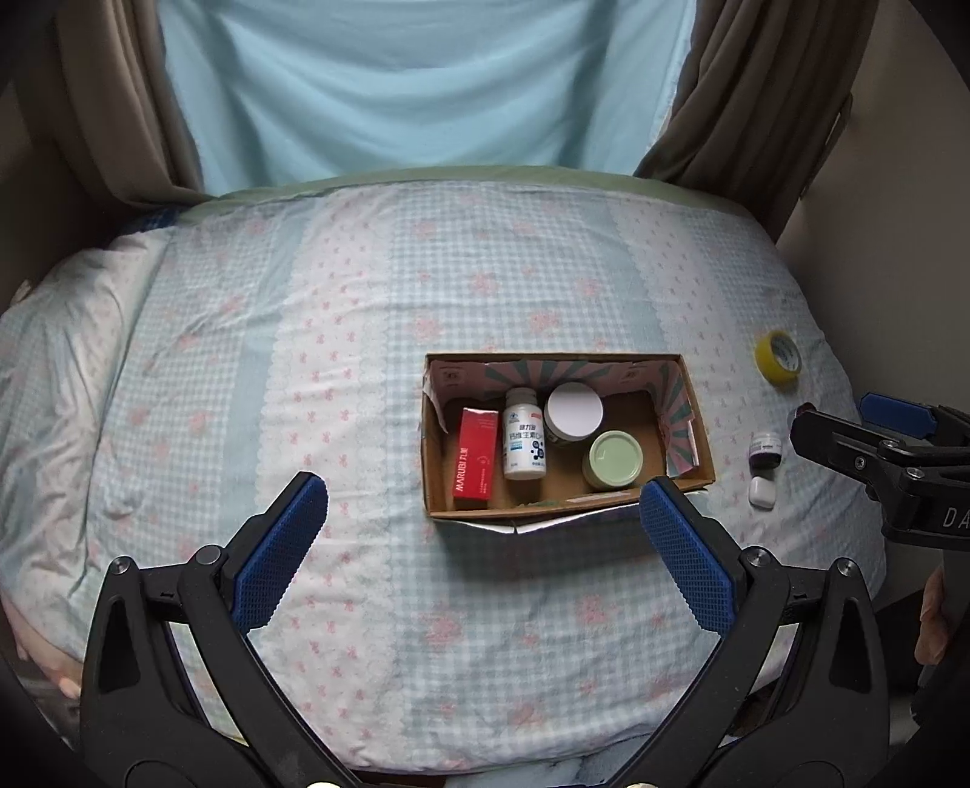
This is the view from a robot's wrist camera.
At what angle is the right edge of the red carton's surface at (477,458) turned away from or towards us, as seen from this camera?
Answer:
2° away.
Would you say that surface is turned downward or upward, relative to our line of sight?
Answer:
Up.
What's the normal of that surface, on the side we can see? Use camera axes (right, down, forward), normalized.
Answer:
[0.05, -0.41, -0.91]
